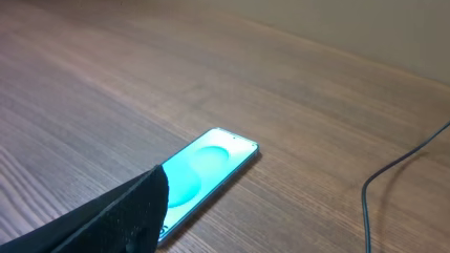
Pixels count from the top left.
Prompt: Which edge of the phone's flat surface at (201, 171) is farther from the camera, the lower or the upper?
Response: the upper edge

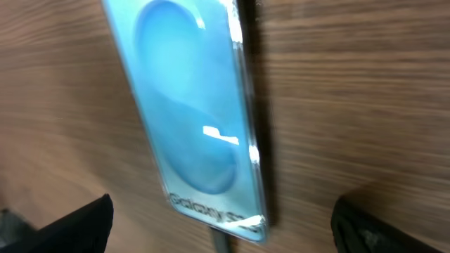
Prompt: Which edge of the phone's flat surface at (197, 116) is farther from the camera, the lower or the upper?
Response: the lower edge

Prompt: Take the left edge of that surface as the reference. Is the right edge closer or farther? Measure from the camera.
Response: closer

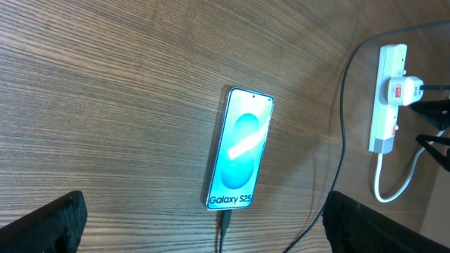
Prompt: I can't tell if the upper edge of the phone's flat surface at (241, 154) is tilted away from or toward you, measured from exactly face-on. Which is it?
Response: toward me

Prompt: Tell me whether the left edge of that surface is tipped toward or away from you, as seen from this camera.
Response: toward me

